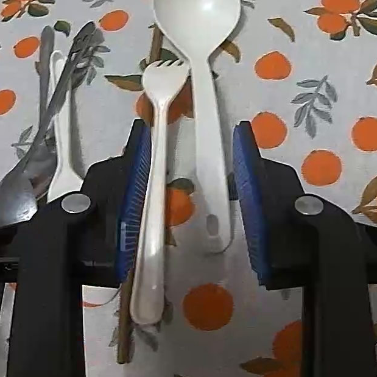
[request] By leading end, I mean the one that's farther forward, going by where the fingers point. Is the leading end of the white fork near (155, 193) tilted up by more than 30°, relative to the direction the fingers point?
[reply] Yes
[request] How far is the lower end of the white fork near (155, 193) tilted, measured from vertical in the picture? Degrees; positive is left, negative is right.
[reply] 4
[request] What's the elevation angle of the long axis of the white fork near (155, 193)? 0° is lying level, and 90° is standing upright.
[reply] 9°
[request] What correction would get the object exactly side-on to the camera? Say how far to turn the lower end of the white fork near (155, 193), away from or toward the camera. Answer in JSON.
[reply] {"turn": "away", "degrees": 14}
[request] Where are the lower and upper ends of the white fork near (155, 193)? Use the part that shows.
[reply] (147, 324) and (165, 59)
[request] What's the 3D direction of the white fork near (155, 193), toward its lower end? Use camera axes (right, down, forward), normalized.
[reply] [-0.04, 0.97, -0.22]
